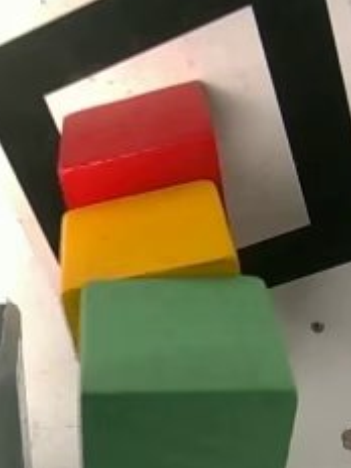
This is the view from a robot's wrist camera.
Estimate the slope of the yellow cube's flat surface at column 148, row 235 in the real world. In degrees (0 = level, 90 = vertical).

88 degrees

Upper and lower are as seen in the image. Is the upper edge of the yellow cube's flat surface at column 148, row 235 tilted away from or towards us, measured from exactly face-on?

Away

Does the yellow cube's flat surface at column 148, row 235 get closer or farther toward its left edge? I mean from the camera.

Farther

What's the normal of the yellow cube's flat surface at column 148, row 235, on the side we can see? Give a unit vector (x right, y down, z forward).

x=-0.18, y=-0.89, z=-0.42

